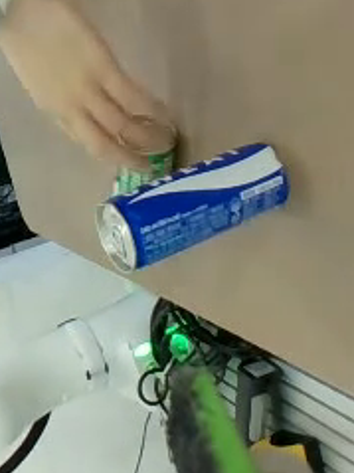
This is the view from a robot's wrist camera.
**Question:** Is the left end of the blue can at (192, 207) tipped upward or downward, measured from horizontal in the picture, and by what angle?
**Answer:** Down by 25°

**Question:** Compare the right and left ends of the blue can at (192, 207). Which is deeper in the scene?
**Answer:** Right

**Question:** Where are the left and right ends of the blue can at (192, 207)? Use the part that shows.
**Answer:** (103, 247) and (281, 165)

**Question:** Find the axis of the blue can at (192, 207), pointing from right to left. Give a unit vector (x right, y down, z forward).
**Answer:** (-0.83, 0.38, -0.41)

